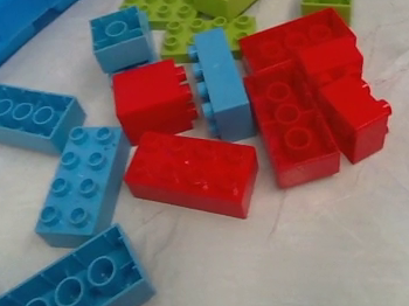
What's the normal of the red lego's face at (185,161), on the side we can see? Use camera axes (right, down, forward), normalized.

x=-0.19, y=-0.52, z=-0.83

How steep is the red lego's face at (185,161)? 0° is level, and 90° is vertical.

1°.

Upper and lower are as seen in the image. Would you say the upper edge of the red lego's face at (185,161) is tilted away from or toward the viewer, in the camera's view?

Away.

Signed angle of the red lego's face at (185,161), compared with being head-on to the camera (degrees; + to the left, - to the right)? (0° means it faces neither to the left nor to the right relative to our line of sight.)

15

